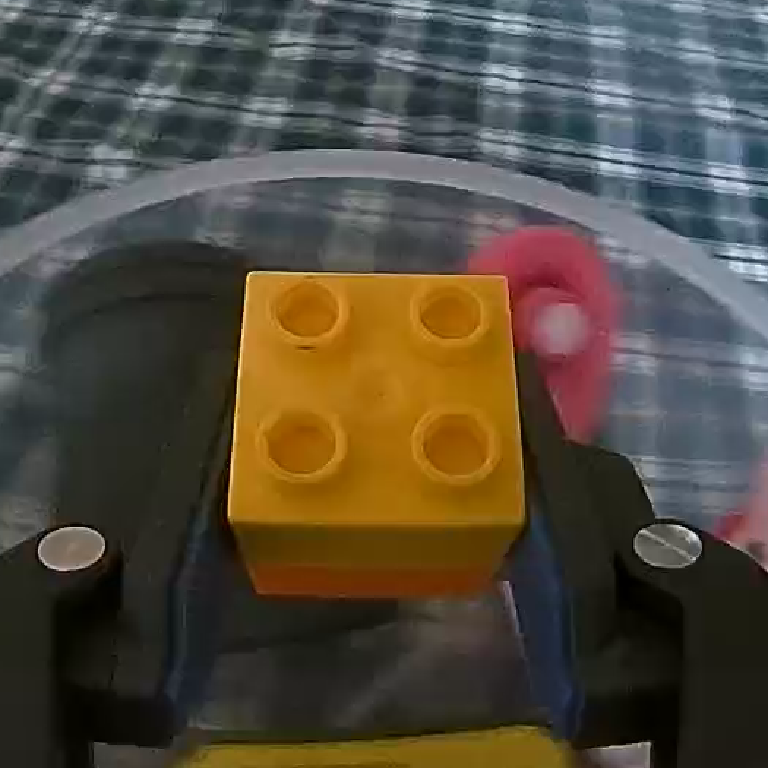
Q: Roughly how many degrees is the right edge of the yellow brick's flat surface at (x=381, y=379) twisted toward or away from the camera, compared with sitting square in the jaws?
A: 0°
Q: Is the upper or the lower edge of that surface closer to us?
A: lower
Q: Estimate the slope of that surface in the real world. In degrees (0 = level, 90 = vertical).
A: 12°
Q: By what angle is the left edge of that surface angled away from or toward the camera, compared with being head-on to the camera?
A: 1° toward
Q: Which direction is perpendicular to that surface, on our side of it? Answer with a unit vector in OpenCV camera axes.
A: (0.02, -0.41, -0.91)
